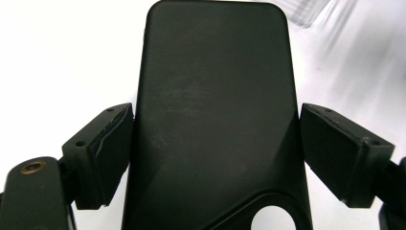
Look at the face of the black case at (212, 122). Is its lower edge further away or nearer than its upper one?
nearer

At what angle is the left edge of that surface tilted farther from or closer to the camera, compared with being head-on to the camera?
5 degrees closer

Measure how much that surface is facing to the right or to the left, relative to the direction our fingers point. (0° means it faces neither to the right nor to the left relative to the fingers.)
3 degrees right

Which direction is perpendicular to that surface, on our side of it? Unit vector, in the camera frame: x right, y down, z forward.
[0.04, -0.27, -0.96]

